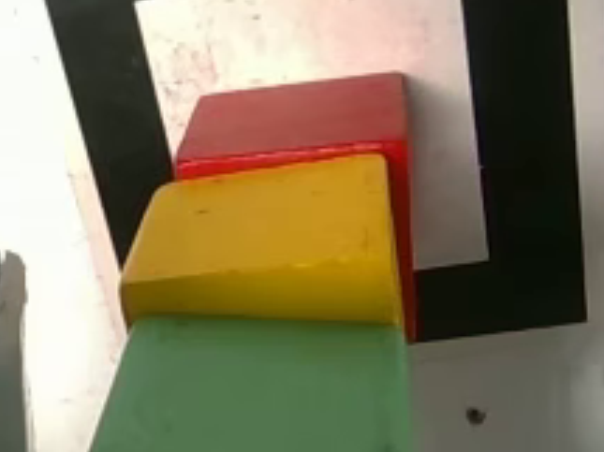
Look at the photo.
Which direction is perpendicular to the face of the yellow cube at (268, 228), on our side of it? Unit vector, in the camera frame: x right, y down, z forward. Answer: [-0.11, -0.88, -0.46]
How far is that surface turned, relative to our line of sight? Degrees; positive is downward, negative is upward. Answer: -63
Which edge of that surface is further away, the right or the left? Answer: the left edge
